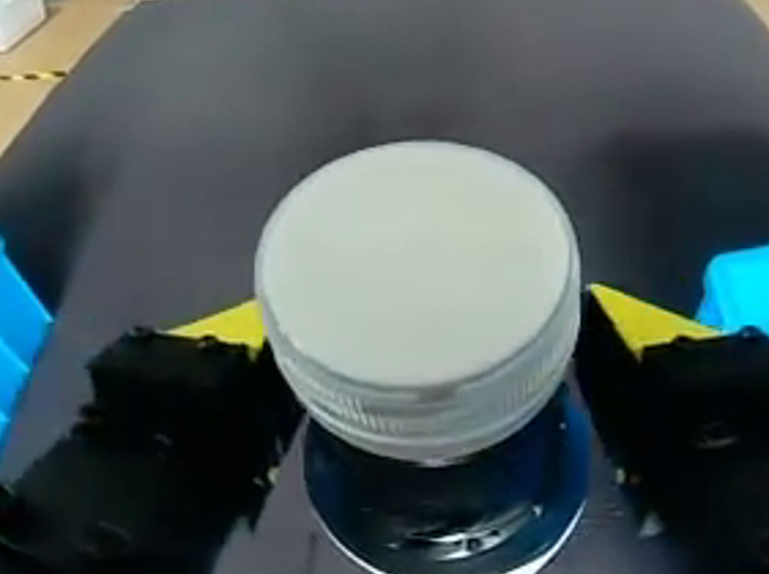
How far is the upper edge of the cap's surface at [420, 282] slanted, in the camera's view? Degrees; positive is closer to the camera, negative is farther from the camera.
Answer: -27
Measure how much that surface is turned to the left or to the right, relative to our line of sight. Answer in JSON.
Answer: {"direction": "left", "degrees": 4}
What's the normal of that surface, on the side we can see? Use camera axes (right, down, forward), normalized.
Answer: x=-0.11, y=-0.44, z=-0.89
